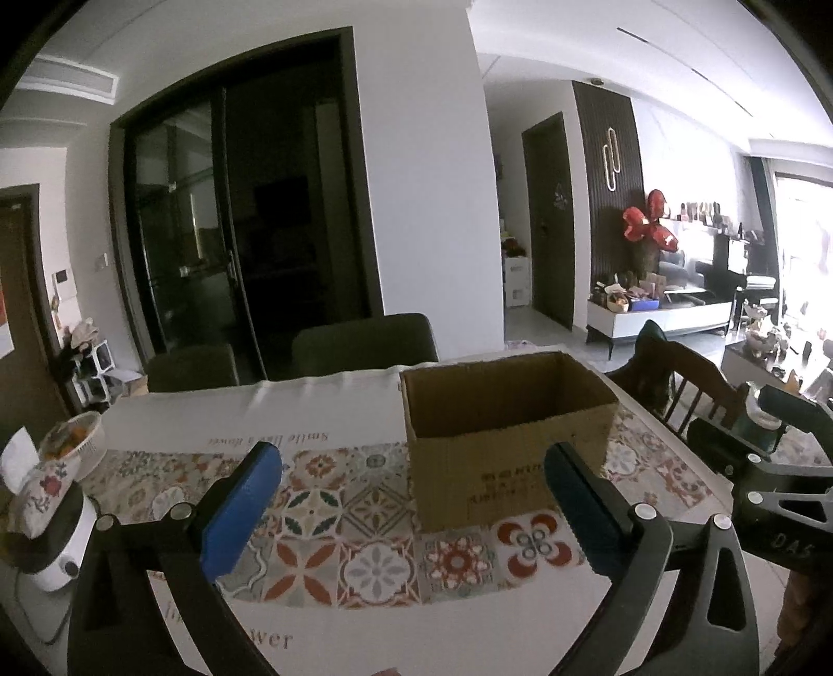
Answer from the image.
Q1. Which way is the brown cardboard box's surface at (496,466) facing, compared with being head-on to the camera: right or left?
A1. Right

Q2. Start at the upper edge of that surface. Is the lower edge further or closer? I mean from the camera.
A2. Further

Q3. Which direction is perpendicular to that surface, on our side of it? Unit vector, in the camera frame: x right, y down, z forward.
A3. (0.08, 0.36, -0.93)

